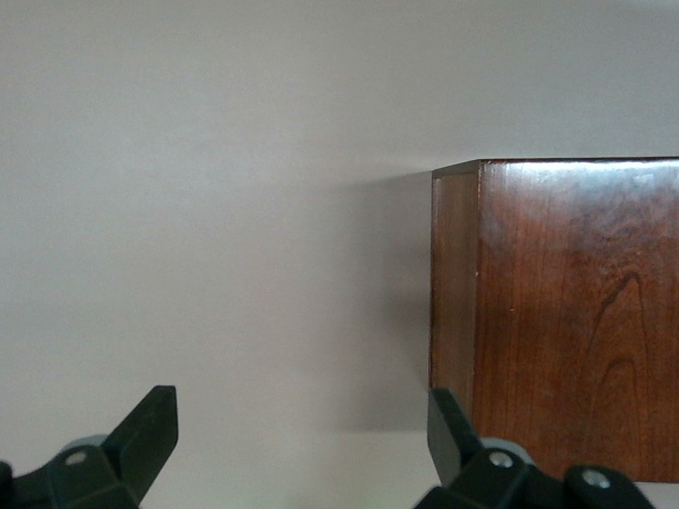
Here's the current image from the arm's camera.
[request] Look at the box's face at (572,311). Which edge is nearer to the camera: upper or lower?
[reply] Upper.
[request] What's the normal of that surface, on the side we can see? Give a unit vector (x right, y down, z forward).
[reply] x=0.00, y=0.13, z=-0.99
